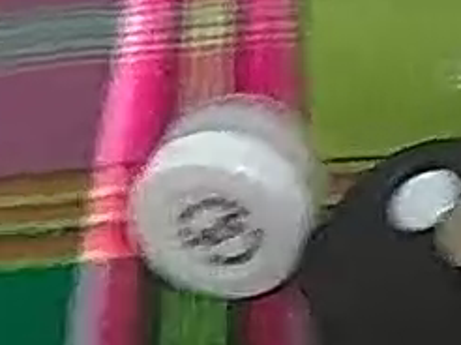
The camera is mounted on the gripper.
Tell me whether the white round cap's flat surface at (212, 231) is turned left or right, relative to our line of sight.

Left

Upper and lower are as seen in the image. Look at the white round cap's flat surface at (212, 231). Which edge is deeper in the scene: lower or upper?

Lower

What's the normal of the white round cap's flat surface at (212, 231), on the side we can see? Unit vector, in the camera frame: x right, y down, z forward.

[-0.26, 0.54, -0.80]

